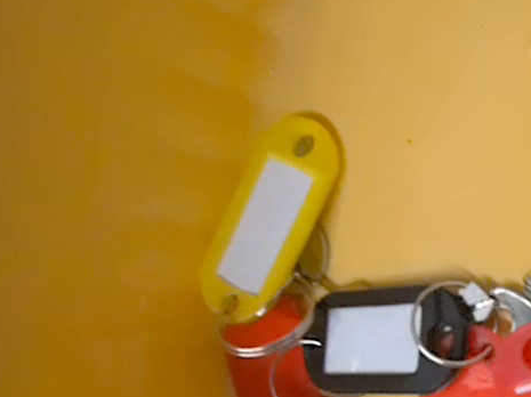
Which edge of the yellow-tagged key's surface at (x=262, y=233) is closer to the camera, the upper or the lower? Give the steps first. Normal (right, down, forward): [-0.61, -0.32, -0.73]
Result: Lower
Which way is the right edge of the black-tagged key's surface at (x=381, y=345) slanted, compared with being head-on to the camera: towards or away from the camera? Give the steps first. Normal (right, down, forward): [-0.75, -0.23, -0.62]
Result: Towards
